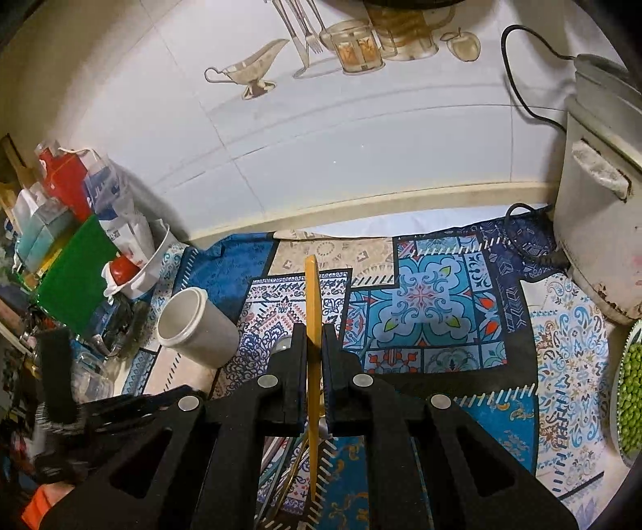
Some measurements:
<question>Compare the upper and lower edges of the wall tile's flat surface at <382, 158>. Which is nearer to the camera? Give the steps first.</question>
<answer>Normal (right, down, forward): (-0.17, 0.75, -0.64)
Result: the upper edge</answer>
